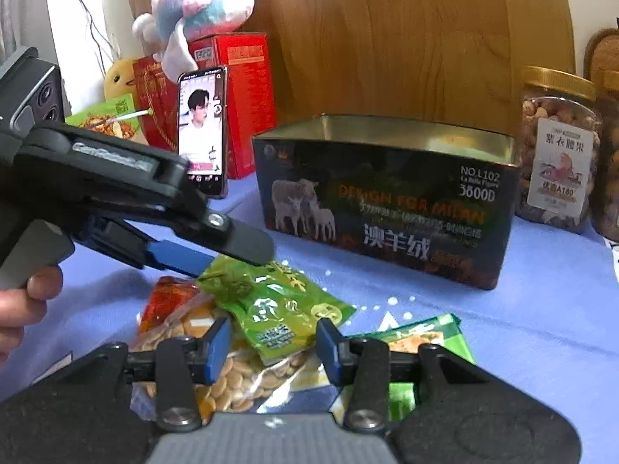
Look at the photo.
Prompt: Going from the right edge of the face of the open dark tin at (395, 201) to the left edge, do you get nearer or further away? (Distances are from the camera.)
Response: Further away.

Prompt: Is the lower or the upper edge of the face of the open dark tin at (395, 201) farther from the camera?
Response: Lower.

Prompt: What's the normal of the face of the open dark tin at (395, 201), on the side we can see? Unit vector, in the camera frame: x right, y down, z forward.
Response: x=-0.55, y=0.42, z=-0.73

